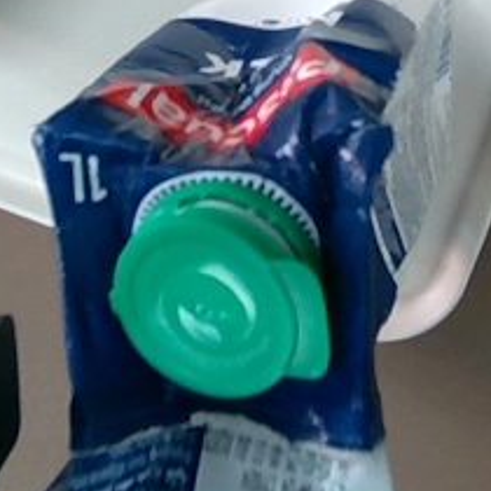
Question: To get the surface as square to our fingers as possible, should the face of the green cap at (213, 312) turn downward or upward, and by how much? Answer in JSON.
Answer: {"turn": "up", "degrees": 5}

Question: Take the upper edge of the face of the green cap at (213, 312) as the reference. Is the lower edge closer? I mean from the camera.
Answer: no

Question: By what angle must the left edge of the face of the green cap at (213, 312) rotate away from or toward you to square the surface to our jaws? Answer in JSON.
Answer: {"turn": "toward", "degrees": 16}

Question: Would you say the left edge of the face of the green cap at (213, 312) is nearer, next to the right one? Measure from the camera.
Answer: no

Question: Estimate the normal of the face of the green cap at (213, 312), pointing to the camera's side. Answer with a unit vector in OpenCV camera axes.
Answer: [-0.36, 0.42, -0.83]

